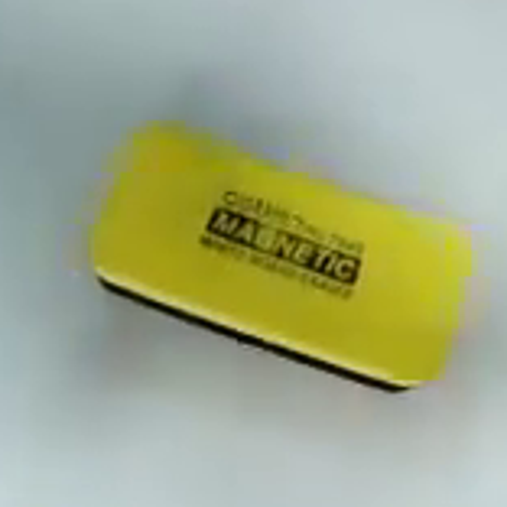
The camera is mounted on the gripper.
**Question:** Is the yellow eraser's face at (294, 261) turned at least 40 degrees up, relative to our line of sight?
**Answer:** no

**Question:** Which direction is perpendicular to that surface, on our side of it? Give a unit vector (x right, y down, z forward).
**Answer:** (0.05, -0.30, -0.95)

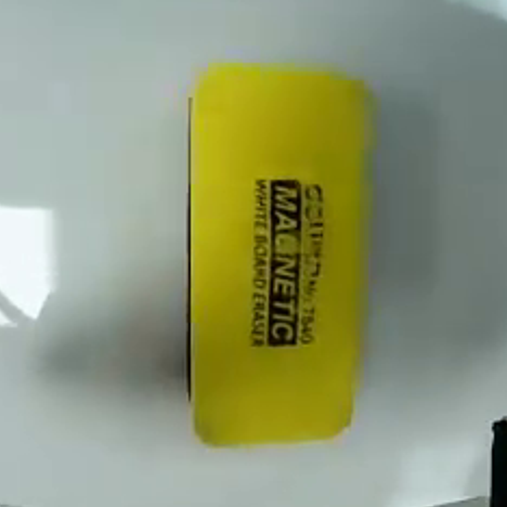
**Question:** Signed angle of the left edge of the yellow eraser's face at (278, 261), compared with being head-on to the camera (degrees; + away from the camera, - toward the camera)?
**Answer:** -12

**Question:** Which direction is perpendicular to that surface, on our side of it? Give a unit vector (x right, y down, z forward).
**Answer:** (0.16, 0.12, -0.98)

